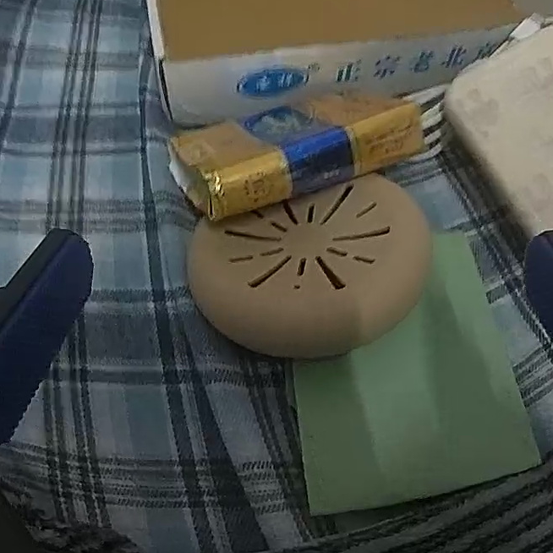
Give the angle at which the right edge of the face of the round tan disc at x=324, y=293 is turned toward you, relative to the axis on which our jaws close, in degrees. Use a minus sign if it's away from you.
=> 7
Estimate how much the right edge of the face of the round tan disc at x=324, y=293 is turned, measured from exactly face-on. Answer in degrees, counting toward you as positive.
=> 6
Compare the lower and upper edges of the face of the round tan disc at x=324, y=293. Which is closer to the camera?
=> Lower
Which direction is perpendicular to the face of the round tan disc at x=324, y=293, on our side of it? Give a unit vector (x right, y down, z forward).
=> x=-0.15, y=-0.61, z=-0.78
